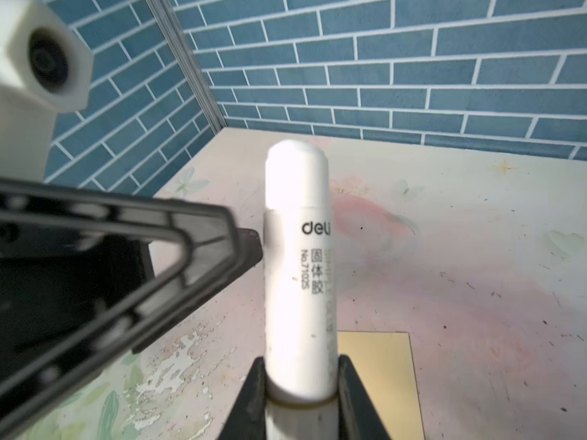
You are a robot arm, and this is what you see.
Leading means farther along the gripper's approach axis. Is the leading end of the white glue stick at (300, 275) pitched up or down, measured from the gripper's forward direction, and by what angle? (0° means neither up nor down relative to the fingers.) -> 56° up
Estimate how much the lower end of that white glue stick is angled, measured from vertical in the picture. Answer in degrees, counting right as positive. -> 1
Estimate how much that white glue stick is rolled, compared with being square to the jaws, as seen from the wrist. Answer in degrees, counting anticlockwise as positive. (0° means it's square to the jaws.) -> 1
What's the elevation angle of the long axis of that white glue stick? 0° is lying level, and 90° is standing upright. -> 34°
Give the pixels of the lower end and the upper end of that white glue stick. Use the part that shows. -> (303, 439) and (298, 140)
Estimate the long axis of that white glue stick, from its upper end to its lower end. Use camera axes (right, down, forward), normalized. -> x=0.01, y=0.99, z=-0.14
